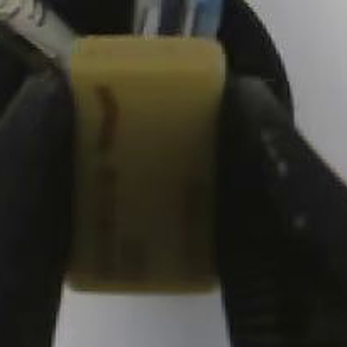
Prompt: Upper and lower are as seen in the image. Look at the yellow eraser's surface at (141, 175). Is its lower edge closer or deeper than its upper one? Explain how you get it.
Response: Normal (right, down, forward): (0.05, 0.28, -0.96)
Result: deeper

